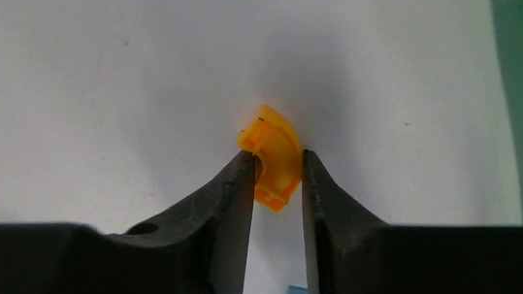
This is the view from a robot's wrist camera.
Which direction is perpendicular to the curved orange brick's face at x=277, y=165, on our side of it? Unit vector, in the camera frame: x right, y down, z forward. [0.15, 0.43, -0.89]
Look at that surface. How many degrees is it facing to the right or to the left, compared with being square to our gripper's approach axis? right by 15°
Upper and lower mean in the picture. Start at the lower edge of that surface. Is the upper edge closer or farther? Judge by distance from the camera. closer
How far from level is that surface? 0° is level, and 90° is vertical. 13°
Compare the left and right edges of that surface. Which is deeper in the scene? right
